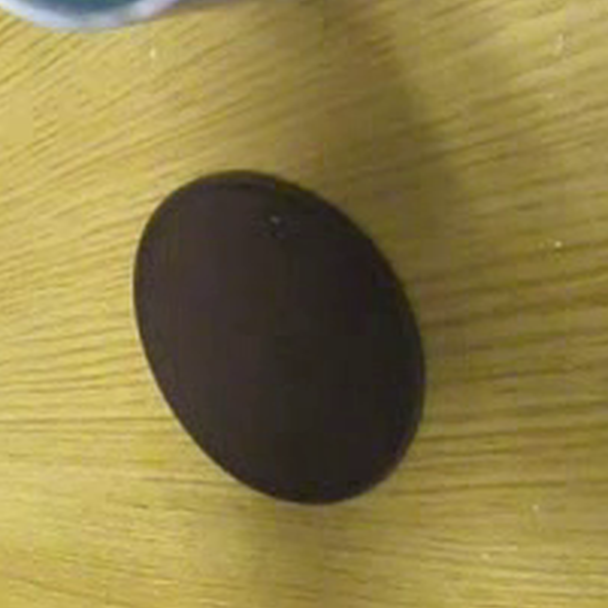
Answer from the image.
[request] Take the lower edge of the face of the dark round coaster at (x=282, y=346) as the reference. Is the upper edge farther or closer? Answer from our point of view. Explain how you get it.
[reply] Normal (right, down, forward): x=-0.54, y=0.28, z=-0.79
Result: closer
